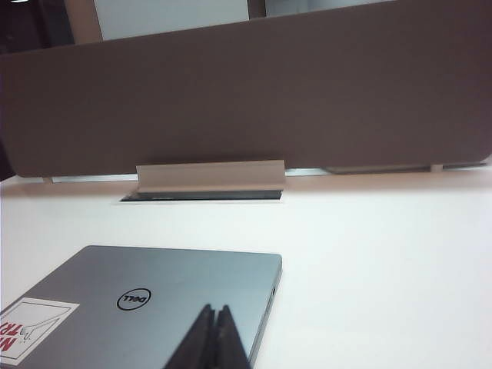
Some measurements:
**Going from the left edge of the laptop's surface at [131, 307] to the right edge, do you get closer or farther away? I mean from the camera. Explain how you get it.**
Normal (right, down, forward): x=-0.11, y=-0.93, z=-0.35
Result: closer

